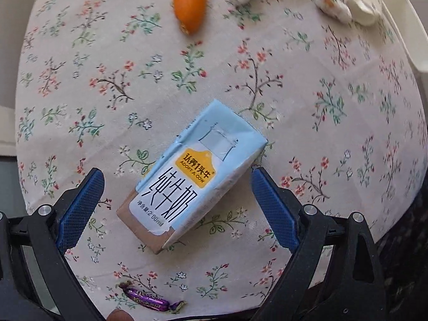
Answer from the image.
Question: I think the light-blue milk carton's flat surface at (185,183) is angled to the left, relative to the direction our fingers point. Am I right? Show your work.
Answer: Normal (right, down, forward): [-0.06, -0.05, -1.00]
Fingers: [-0.18, -0.46, 0.87]
Result: Yes.

